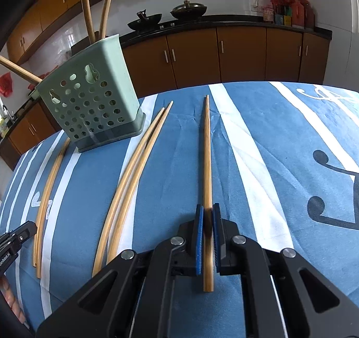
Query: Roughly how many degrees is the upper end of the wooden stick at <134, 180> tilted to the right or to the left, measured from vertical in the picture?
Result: to the right by 21 degrees
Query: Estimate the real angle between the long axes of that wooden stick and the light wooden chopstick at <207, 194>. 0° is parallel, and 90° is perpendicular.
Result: 7 degrees
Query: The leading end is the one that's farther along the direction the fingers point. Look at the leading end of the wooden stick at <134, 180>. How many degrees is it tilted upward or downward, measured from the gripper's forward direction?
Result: upward by 38 degrees
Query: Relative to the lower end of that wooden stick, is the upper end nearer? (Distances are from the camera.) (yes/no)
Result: no
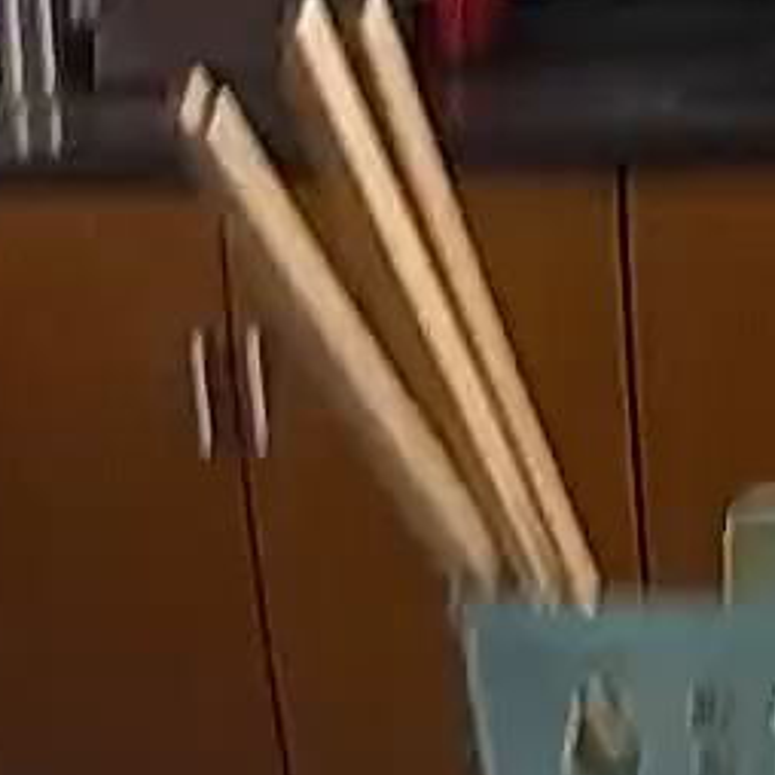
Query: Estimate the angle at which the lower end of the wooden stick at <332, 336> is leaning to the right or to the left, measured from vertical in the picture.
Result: to the right by 31 degrees
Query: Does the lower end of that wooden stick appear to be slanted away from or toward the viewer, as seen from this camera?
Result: away from the viewer
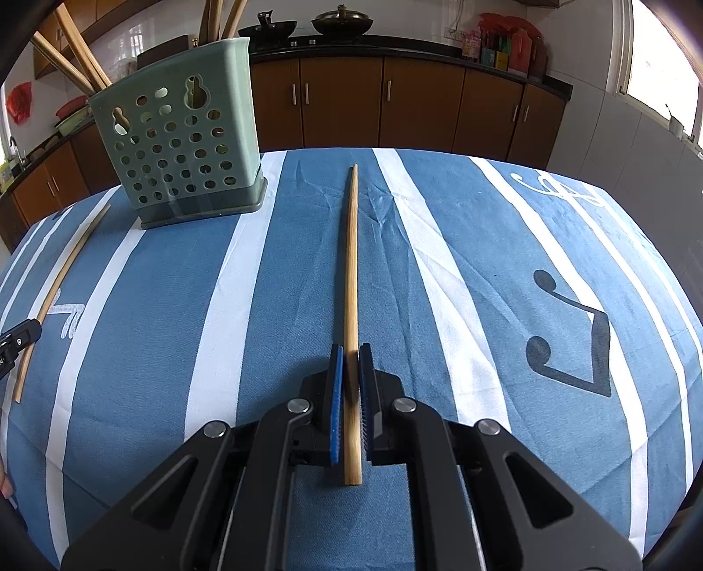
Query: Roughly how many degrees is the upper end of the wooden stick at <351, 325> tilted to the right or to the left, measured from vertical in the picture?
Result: 0 degrees
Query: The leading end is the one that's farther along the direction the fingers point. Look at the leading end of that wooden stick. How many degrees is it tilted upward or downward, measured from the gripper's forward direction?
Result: upward by 34 degrees
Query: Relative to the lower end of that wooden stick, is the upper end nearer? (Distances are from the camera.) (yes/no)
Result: no
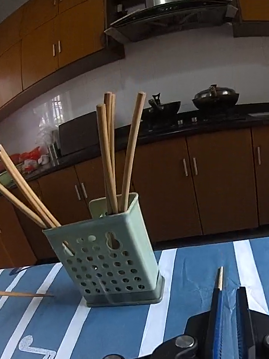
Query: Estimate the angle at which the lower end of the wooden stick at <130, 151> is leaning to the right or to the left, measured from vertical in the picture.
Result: to the left by 9 degrees
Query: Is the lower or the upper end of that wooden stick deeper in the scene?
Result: the lower end
